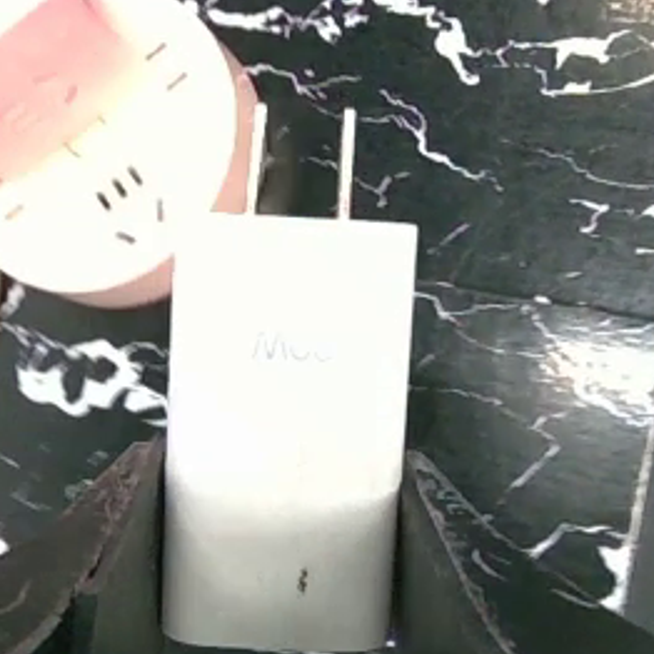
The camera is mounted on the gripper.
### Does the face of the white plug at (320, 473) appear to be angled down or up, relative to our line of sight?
Down.

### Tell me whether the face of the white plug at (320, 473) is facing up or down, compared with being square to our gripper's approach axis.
Up.

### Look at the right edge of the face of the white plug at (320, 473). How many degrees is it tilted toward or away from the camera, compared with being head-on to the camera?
0°.

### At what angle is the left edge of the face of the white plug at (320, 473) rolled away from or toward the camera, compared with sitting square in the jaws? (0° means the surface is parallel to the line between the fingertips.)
Away from the camera by 1°.

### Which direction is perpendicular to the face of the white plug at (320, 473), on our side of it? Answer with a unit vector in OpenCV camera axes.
[0.01, 0.08, -1.00]

